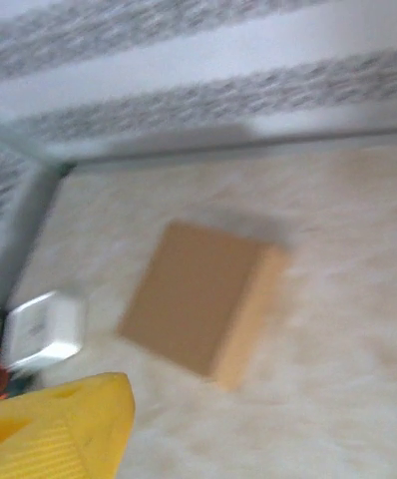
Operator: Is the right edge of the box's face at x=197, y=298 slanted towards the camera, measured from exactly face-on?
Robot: Yes.
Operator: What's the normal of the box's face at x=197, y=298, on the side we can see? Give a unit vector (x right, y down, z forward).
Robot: x=-0.58, y=-0.38, z=-0.72
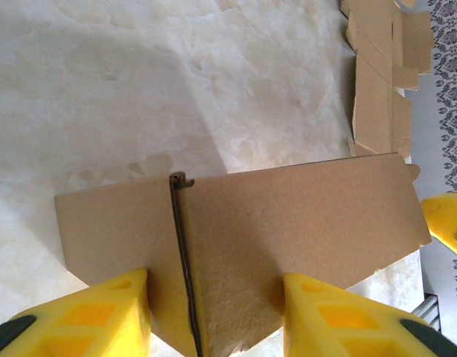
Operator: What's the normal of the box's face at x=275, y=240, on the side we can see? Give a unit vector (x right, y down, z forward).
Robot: x=0.61, y=-0.18, z=-0.77
